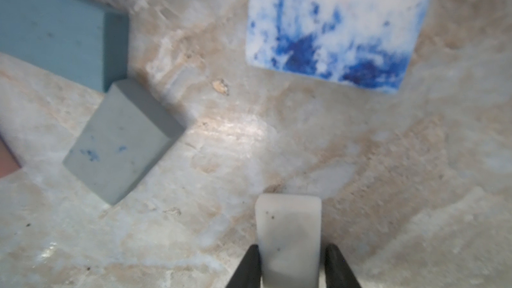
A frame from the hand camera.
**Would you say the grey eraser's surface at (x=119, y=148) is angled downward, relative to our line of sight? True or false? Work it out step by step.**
Normal (right, down, forward): [-0.28, 0.38, -0.88]
Result: true

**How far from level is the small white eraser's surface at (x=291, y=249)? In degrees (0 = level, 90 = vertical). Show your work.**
Normal (right, down, forward): [-0.26, 0.28, -0.93]
Up: [-0.28, 0.40, -0.87]
Result: 8°

